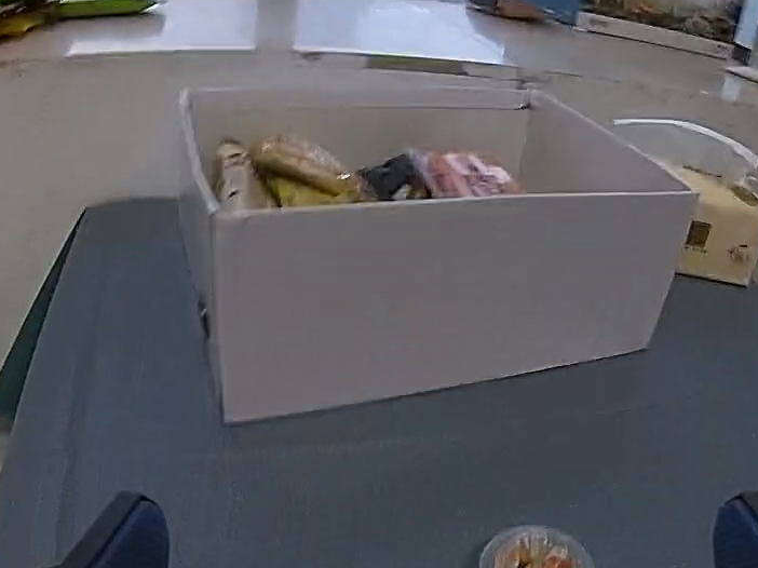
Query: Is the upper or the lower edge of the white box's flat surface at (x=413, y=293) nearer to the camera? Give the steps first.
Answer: Normal (right, down, forward): (0.33, 0.53, -0.78)
Result: Upper
